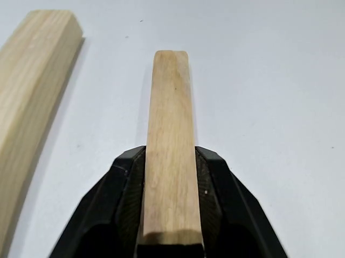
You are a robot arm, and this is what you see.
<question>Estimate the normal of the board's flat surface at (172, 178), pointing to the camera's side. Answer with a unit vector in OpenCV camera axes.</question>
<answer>[0.00, -0.53, -0.85]</answer>
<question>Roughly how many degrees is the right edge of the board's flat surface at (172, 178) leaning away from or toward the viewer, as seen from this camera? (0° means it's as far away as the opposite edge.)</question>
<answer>0°.</answer>
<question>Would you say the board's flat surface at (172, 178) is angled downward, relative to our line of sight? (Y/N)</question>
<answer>N</answer>
